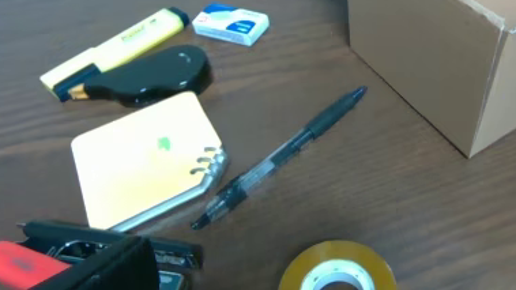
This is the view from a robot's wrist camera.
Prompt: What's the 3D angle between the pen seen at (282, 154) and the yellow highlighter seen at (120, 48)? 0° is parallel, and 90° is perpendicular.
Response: 3 deg.

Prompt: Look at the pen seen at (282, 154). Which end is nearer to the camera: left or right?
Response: The left end.

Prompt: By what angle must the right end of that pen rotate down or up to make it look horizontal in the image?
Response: Turn it down by 39 deg.

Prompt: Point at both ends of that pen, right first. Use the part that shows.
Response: (365, 88) and (192, 227)

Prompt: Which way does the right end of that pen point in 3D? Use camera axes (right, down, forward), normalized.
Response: x=0.75, y=-0.57, z=0.33

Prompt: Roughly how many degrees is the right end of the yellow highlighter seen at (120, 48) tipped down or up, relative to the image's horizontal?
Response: Up by 28 deg.

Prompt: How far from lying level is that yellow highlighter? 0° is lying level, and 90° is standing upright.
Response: 2 deg.

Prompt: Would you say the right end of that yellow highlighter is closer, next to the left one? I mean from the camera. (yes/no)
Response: No.

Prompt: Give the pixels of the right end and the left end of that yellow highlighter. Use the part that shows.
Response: (186, 14) and (47, 86)

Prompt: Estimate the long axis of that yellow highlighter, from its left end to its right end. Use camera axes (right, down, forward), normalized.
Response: x=0.72, y=-0.59, z=0.36

